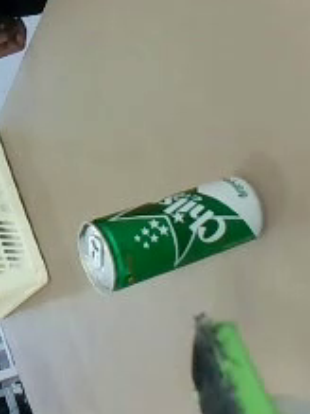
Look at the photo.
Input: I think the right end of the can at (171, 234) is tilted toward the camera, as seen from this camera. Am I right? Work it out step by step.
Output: Ends: right (258, 200); left (83, 266)
Axis, left to right (right, down, forward): x=0.82, y=-0.28, z=0.50
Result: no
